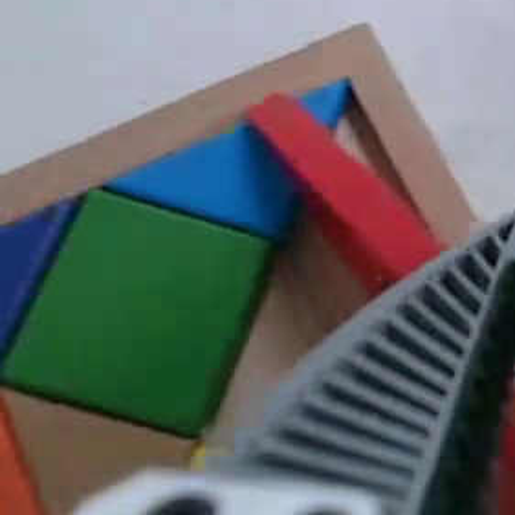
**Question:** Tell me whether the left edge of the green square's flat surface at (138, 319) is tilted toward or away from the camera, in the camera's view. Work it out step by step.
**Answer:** Normal (right, down, forward): x=-0.18, y=-0.16, z=-0.97
Result: Away.

